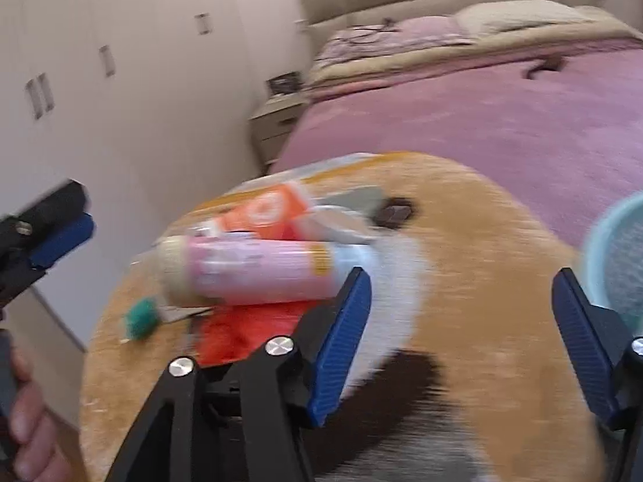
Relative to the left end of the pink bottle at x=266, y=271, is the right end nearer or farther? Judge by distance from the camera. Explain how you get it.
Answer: Ends: right x=377, y=268; left x=157, y=268
Axis, left to right (right, down, forward): [0.94, 0.00, 0.35]
Result: farther
